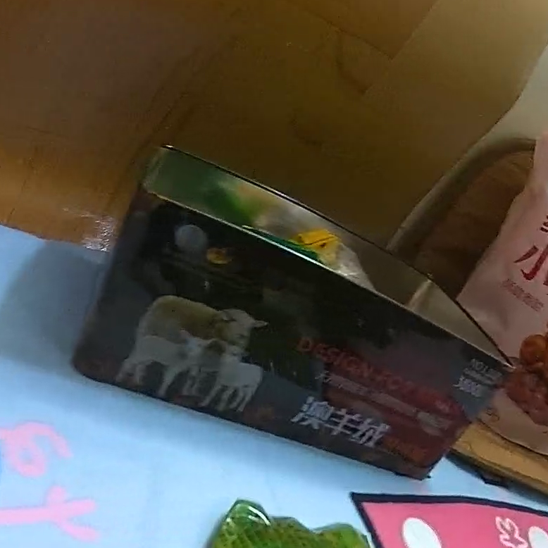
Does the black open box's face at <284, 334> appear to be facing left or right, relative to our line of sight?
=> Right
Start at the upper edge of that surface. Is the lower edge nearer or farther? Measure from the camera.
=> Farther
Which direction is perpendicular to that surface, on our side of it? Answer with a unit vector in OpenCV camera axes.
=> (0.16, 0.38, -0.91)
